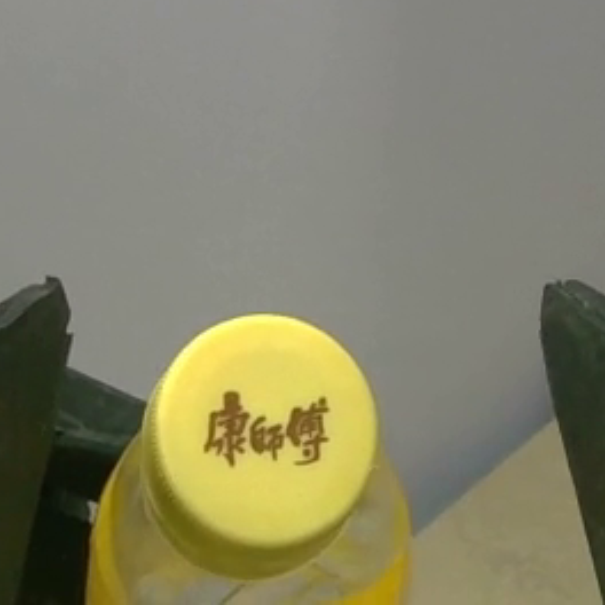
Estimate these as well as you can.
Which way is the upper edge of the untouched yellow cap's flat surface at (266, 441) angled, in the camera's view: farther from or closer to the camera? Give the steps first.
Normal (right, down, forward): [-0.17, -0.32, -0.93]
Result: Farther from the camera.
